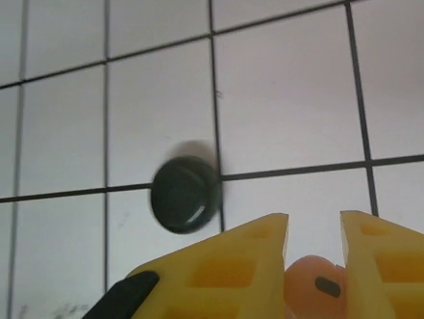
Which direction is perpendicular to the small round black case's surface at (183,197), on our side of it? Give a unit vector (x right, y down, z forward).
[-0.51, -0.02, -0.86]
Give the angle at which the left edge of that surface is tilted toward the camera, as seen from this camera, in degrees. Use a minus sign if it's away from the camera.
-35
